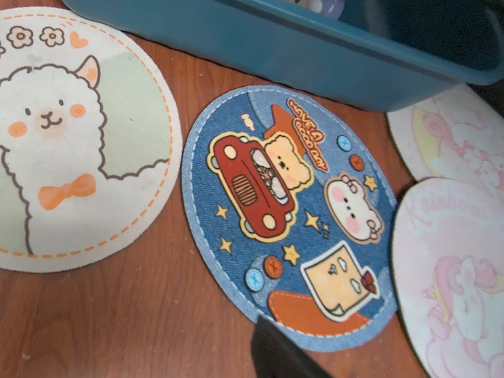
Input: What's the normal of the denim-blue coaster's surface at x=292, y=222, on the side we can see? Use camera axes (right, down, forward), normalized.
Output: (0.59, -0.29, -0.76)
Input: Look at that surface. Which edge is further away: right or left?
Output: right
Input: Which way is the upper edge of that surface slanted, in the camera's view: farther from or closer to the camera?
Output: farther
